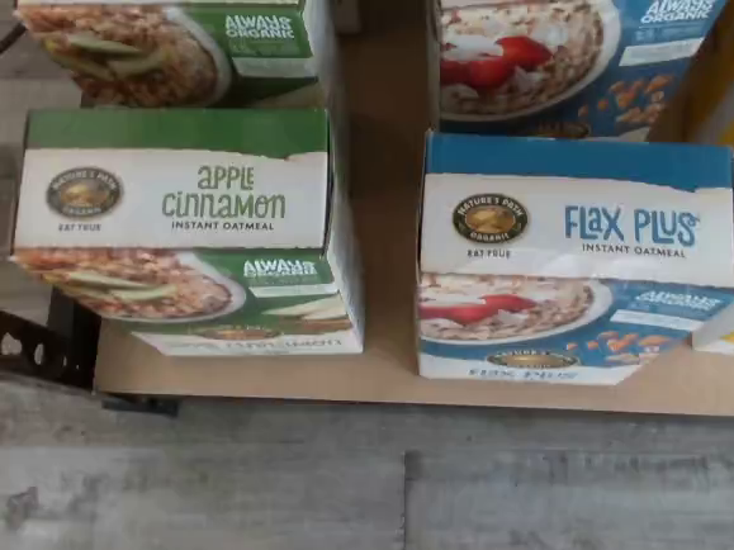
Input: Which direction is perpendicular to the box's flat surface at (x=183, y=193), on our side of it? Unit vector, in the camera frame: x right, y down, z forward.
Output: x=-0.05, y=-0.30, z=-0.95
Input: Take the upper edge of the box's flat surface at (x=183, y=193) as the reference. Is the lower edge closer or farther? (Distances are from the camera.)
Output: closer
